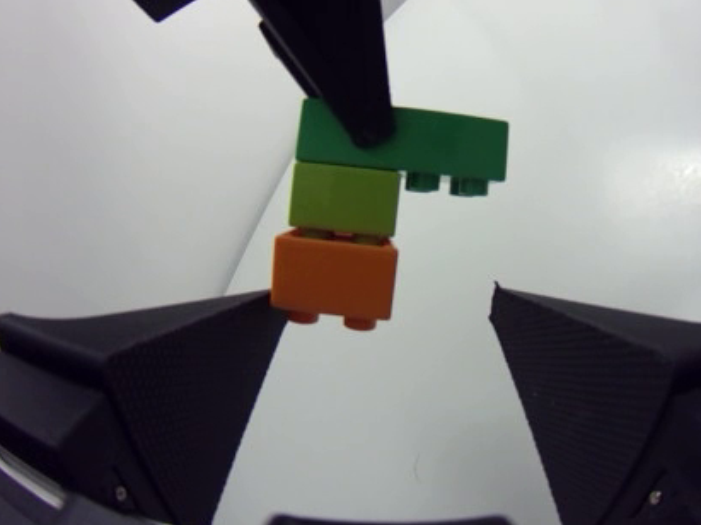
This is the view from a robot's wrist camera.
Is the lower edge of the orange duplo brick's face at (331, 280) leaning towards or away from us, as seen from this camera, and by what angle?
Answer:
10 degrees away
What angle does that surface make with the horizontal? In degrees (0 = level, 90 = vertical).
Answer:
60 degrees
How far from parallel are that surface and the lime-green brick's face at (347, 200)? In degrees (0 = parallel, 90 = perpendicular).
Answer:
1 degree
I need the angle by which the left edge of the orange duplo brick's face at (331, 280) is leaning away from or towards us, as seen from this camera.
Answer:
6 degrees away
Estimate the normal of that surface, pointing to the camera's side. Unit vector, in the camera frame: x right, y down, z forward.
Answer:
(-0.05, 0.14, -0.99)
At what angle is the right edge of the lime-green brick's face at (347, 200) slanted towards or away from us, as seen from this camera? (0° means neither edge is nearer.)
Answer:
2 degrees towards
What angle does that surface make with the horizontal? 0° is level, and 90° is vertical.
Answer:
60 degrees
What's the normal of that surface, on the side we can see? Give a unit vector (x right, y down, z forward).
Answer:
(-0.03, 0.14, -0.99)
